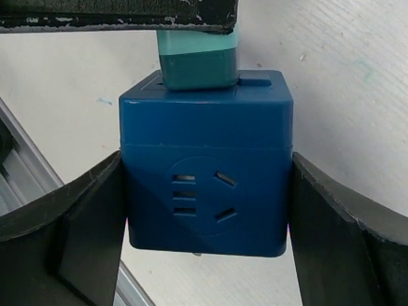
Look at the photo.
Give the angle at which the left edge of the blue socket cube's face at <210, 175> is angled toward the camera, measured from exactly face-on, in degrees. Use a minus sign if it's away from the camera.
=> -7
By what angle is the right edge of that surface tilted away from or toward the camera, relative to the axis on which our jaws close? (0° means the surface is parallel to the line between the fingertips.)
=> Toward the camera by 6 deg
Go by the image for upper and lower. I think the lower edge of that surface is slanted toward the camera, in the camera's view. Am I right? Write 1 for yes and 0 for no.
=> 0
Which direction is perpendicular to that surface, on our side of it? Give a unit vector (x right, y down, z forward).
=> [-0.12, 0.35, -0.93]
